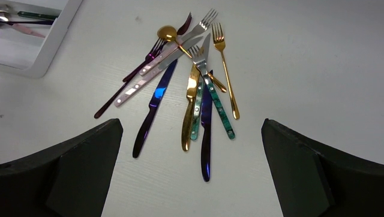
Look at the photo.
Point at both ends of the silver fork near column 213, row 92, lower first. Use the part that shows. column 233, row 139 and column 193, row 46
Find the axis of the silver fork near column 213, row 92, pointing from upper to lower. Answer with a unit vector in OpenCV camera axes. [0.34, 0.89, -0.31]
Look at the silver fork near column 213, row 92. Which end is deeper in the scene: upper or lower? upper
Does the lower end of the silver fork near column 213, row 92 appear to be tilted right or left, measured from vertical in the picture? right
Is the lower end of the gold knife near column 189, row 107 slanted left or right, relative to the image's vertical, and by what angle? left by 8 degrees
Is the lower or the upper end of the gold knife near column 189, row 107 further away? upper
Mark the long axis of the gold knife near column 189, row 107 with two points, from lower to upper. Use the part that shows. column 183, row 151 and column 195, row 65
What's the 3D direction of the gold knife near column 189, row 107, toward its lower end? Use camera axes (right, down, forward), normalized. [-0.13, 0.96, -0.26]
